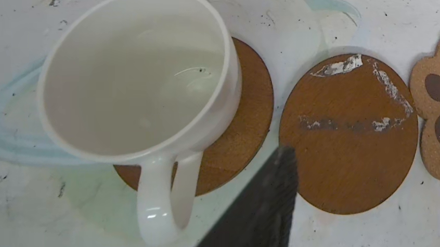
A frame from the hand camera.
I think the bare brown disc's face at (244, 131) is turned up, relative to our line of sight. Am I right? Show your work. Normal (right, down, forward): x=-0.20, y=-0.19, z=-0.96
Result: Yes.
